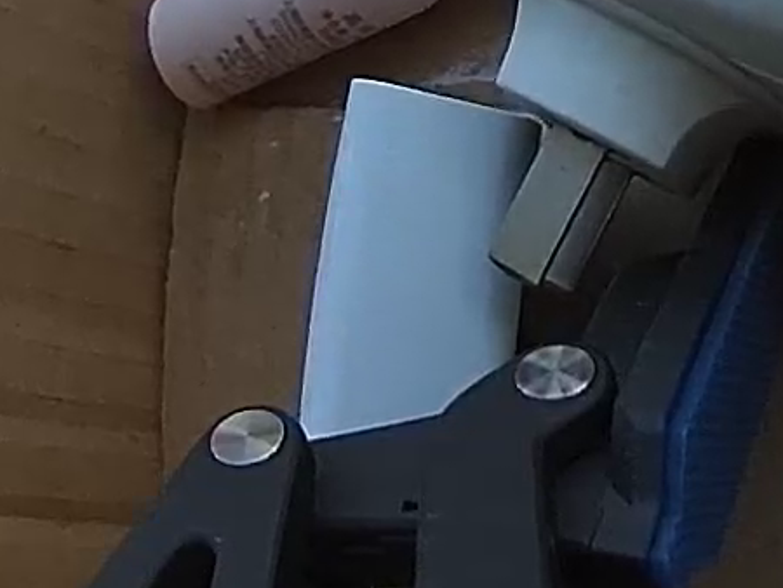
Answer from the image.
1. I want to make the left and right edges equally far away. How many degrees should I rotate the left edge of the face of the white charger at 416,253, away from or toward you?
turn it toward me by 27 deg
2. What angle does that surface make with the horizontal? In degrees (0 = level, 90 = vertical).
10 deg
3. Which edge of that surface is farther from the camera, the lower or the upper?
upper
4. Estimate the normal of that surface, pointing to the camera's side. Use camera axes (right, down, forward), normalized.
[-0.46, -0.18, -0.87]
